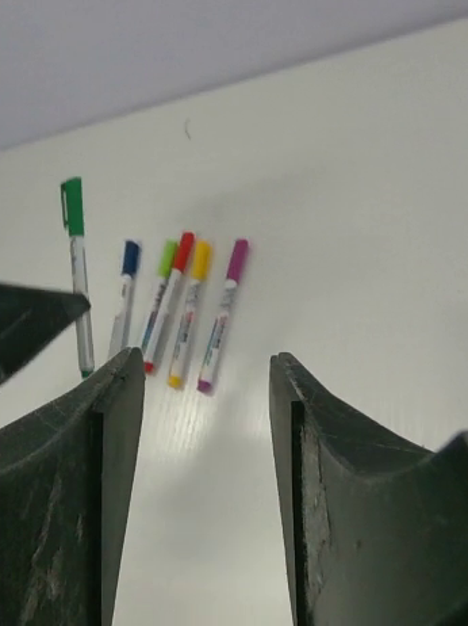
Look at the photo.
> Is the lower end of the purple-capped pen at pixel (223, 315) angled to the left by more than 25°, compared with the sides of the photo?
No
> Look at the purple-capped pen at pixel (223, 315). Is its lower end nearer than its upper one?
Yes
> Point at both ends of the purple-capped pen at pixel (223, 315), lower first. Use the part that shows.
(203, 392) and (243, 239)
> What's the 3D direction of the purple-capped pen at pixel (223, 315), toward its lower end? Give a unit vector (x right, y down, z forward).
[-0.22, 0.90, -0.38]
